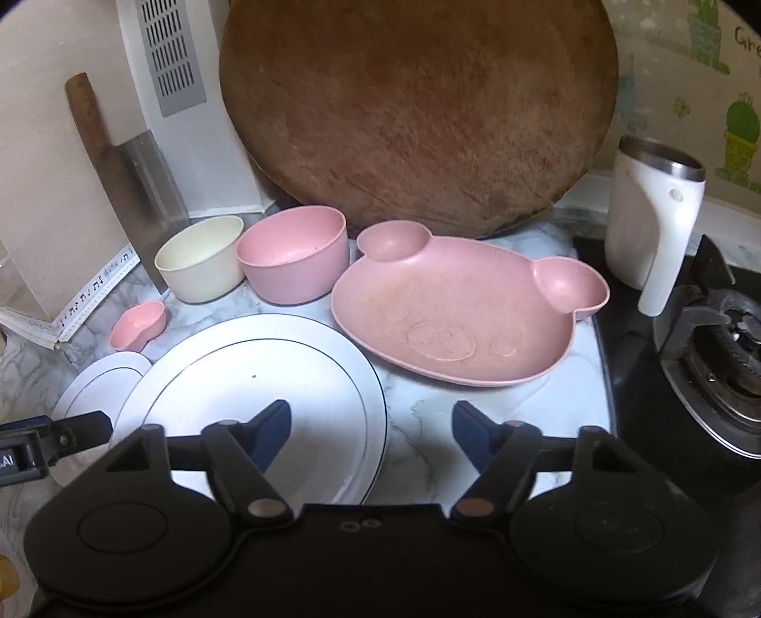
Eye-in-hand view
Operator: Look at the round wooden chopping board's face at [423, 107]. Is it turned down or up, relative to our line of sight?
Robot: Down.
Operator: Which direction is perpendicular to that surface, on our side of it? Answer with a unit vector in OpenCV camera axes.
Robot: x=-0.14, y=0.70, z=-0.70
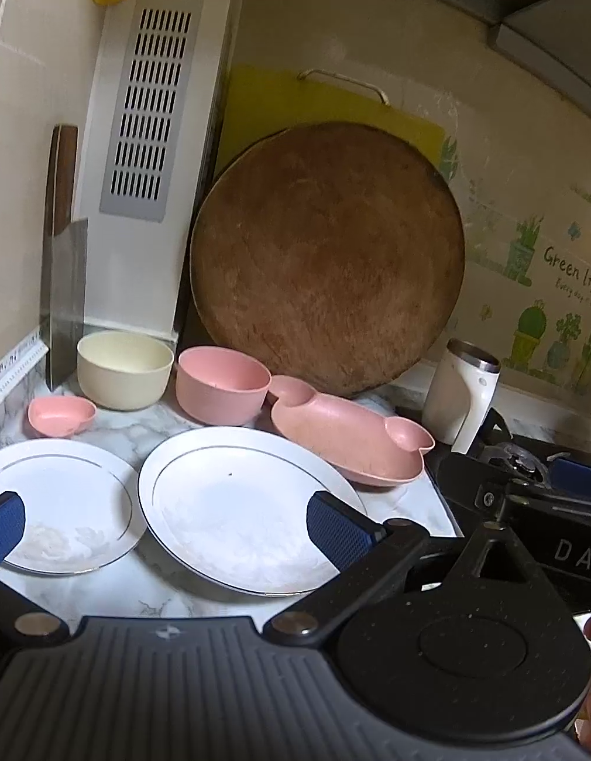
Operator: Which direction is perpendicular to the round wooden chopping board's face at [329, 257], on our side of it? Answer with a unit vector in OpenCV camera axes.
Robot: x=0.22, y=0.51, z=-0.83
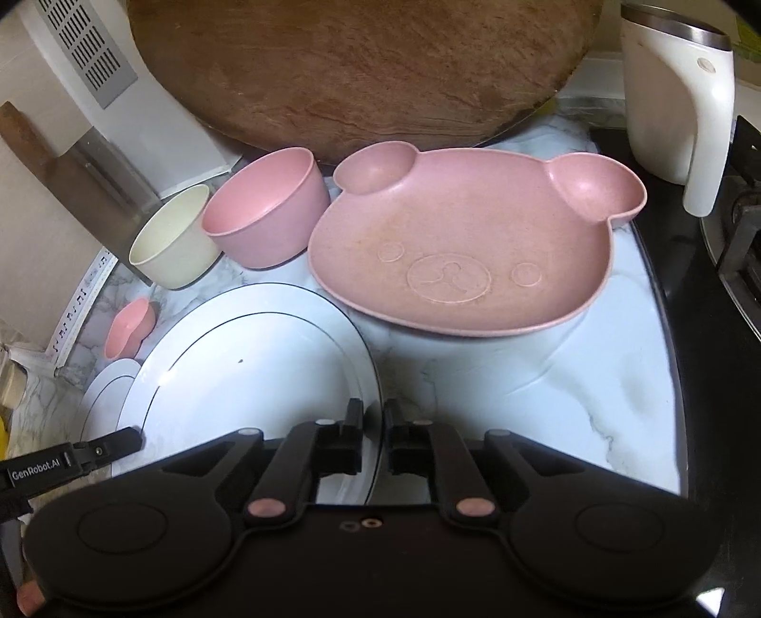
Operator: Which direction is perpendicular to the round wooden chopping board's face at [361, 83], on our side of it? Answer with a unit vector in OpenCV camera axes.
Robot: x=-0.06, y=0.84, z=-0.54
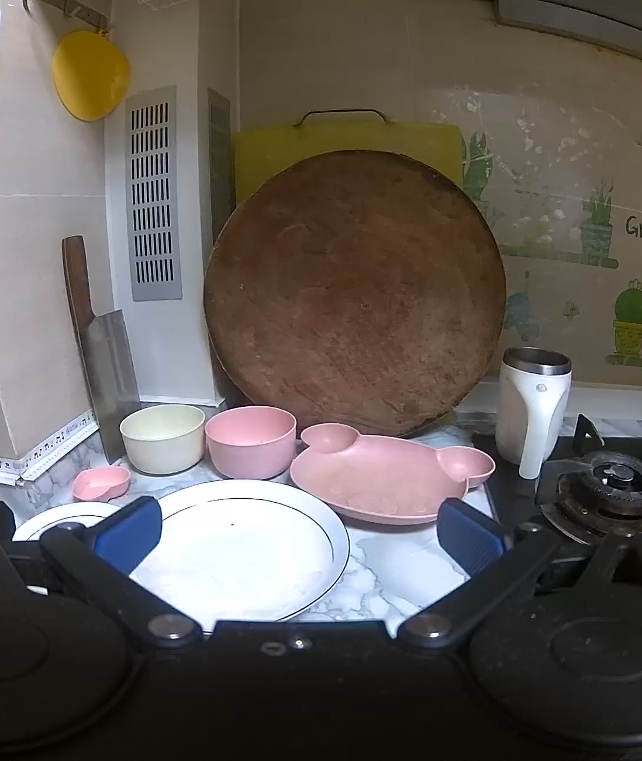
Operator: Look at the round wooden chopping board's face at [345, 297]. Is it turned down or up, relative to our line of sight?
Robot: Down.
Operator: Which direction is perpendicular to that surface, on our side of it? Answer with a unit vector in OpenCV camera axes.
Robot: x=-0.04, y=0.37, z=-0.93
